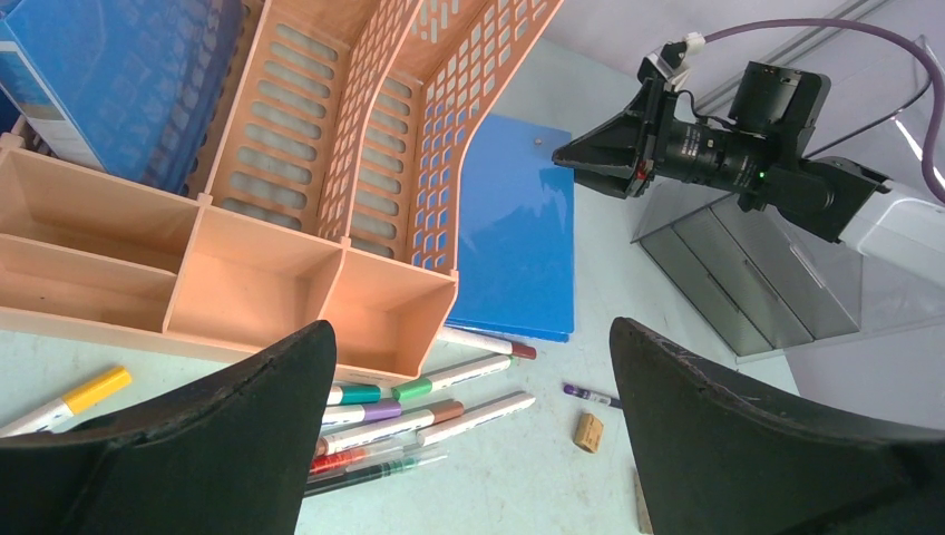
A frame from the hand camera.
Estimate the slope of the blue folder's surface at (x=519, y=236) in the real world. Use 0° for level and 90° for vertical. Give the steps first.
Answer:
Normal (right, down, forward): [0.37, -0.33, -0.87]
Up: [0.57, -0.34, -0.75]
Result: 13°
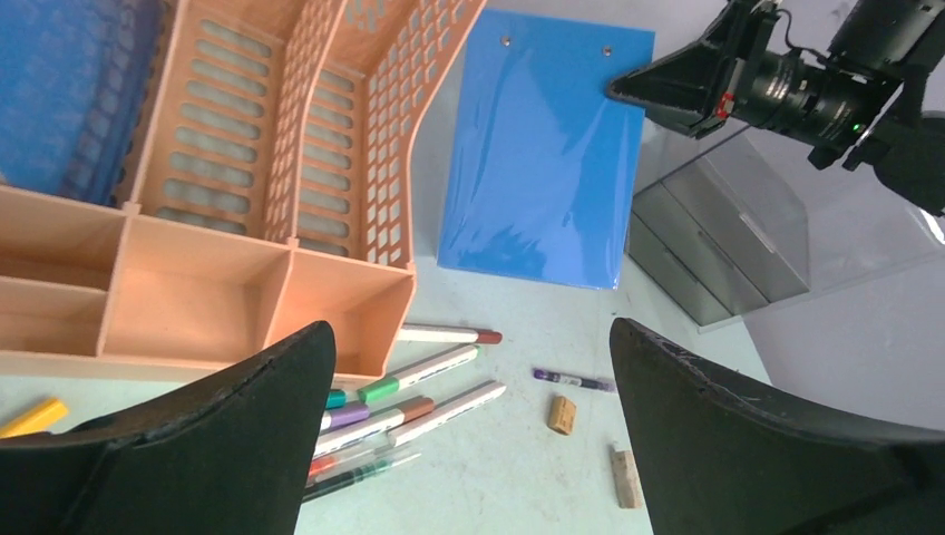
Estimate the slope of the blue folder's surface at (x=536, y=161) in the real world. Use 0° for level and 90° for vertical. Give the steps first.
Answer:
Normal (right, down, forward): [-0.04, -0.04, -1.00]
Up: [0.59, -0.38, -0.71]
Result: 45°
